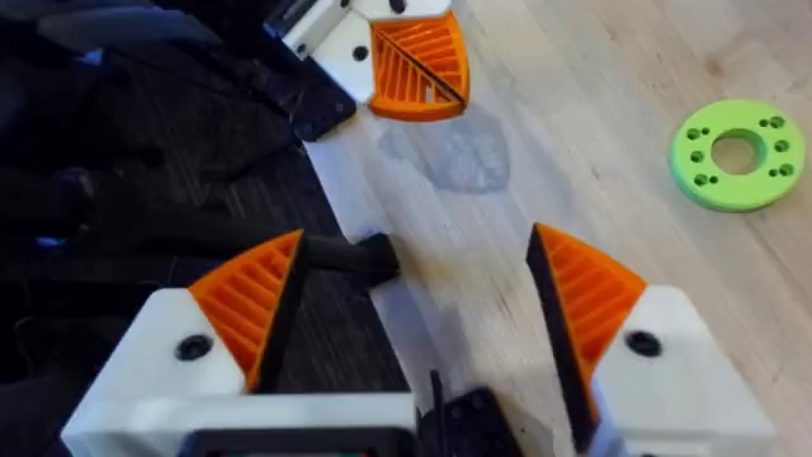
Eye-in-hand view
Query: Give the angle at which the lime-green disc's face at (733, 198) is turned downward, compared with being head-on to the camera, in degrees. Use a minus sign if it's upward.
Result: -12
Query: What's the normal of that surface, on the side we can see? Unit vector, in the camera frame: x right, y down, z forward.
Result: [-0.32, -0.15, -0.94]
